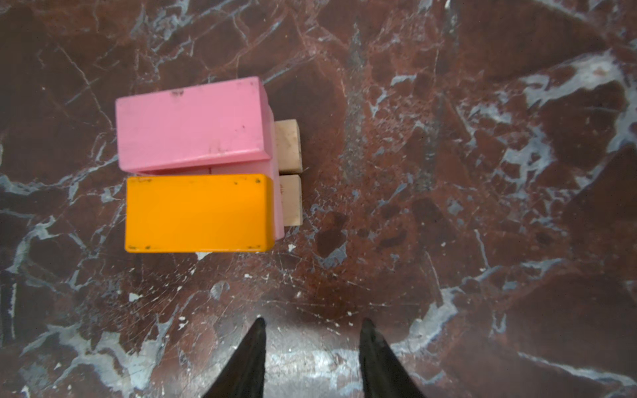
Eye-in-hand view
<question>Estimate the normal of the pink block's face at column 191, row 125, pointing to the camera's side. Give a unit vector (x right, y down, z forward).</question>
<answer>[-0.03, -0.04, -1.00]</answer>
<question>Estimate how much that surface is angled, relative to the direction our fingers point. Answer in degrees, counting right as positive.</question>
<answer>-5</answer>
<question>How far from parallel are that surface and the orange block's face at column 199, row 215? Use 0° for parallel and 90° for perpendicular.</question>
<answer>1 deg</answer>
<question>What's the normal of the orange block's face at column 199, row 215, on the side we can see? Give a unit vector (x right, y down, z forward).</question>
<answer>[-0.02, -0.05, -1.00]</answer>
